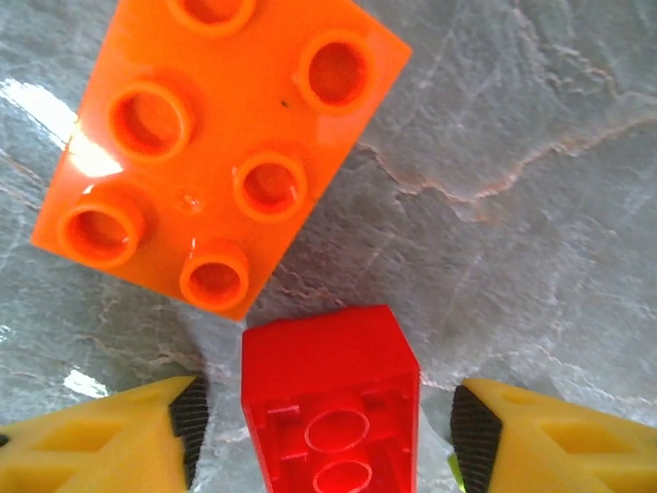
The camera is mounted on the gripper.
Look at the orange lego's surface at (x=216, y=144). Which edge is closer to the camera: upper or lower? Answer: The upper edge
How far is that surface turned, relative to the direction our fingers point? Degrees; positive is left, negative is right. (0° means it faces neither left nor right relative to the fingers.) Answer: -11
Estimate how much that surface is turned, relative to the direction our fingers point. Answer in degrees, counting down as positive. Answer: 2
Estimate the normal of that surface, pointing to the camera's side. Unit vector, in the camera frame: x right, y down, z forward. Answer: x=0.19, y=0.45, z=-0.87
